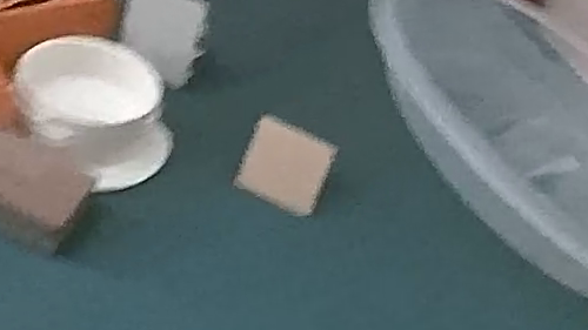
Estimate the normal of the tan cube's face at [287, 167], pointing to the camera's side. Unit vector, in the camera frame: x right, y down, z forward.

[0.11, -0.06, -0.99]

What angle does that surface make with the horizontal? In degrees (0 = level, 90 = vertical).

48°

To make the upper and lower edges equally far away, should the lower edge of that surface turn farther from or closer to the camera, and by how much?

turn it farther from the camera by 3°

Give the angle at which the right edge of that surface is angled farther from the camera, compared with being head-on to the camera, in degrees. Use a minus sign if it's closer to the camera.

6

